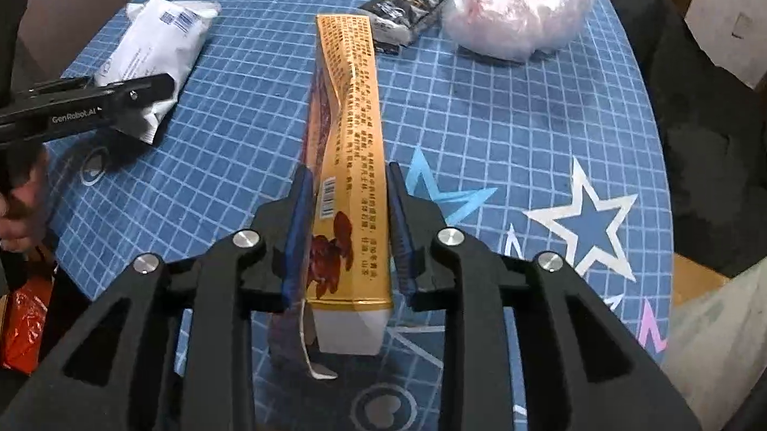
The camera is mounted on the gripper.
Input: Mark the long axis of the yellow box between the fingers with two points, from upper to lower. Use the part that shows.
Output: <354, 14> and <347, 354>
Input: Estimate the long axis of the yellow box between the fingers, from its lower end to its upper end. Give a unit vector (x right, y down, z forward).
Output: (-0.03, -0.93, 0.37)
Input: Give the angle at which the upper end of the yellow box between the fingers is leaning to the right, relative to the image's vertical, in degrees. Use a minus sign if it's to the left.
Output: 1
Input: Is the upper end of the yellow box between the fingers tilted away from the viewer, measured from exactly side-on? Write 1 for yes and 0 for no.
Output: 1
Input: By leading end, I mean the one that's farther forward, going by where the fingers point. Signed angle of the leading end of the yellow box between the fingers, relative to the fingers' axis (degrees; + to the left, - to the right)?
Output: -2
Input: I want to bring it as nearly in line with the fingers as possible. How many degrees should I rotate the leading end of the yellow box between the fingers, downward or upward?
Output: turn it downward by 33°
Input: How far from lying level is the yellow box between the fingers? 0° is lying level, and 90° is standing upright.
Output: 1°
